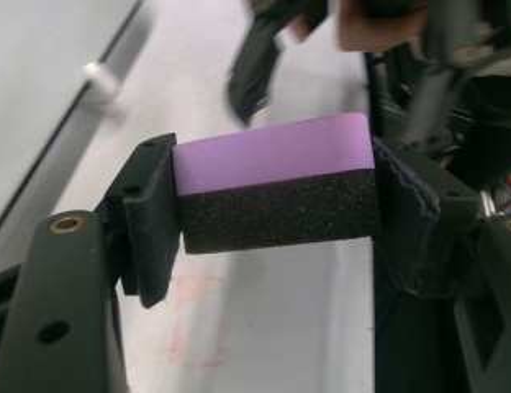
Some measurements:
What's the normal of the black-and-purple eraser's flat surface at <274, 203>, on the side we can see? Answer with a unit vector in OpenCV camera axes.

[-0.09, 0.27, -0.96]

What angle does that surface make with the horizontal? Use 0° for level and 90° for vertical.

51°

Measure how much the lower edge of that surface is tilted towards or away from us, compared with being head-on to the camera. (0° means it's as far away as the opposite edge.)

away from us by 17°

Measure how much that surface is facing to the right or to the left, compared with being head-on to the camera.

to the left by 2°

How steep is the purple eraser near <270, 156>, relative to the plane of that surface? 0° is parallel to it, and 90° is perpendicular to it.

0°

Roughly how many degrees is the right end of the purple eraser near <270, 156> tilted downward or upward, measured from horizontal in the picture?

upward by 9°

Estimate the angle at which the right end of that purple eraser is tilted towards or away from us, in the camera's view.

towards us by 4°

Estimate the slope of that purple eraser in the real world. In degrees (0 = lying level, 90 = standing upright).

27°

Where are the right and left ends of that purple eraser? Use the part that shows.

<370, 141> and <173, 171>

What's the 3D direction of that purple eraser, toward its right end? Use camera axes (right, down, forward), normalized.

[0.98, -0.14, -0.13]

